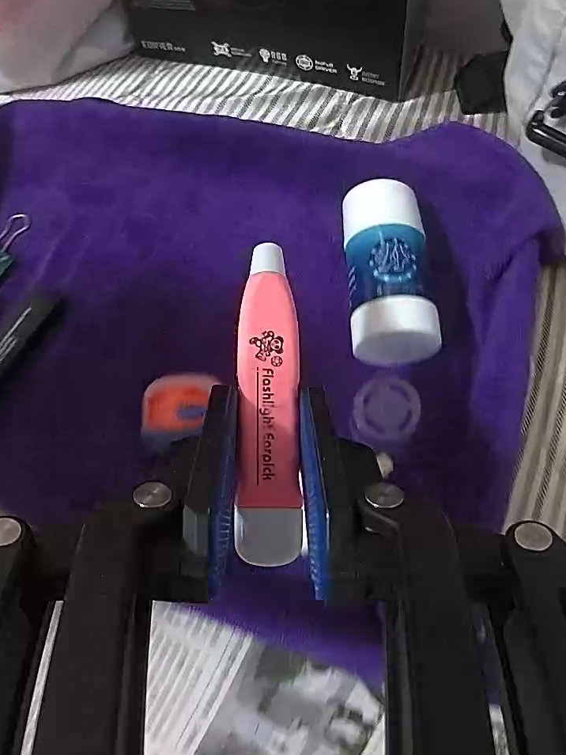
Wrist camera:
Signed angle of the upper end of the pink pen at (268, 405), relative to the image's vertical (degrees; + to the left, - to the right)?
1
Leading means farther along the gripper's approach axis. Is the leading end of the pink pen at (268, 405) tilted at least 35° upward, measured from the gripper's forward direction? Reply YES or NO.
YES
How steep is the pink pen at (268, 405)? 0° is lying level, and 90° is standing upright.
6°
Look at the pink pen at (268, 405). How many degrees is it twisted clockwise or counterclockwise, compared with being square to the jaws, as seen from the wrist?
1° CCW
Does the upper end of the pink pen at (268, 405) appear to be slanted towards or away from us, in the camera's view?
away
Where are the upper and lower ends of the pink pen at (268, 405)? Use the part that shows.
(266, 244) and (270, 566)
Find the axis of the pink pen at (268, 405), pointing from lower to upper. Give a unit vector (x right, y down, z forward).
x=-0.02, y=-0.97, z=0.24
